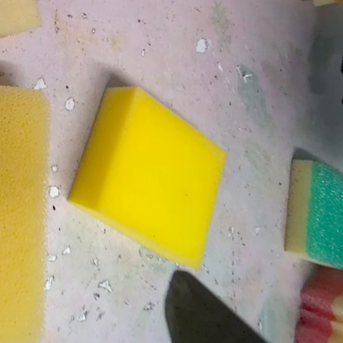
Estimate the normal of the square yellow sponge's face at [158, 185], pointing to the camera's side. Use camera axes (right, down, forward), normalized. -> [0.76, 0.10, -0.64]
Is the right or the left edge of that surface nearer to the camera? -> the left edge
